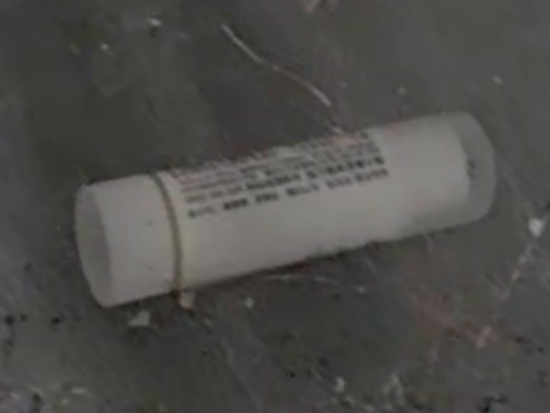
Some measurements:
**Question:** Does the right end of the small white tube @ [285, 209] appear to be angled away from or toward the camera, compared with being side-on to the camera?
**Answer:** Away.

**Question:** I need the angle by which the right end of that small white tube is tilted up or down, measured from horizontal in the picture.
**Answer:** Up by 14°.

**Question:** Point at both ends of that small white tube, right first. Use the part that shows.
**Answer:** [493, 155] and [79, 262]

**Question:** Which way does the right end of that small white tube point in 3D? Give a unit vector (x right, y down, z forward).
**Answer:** x=0.91, y=-0.22, z=0.36

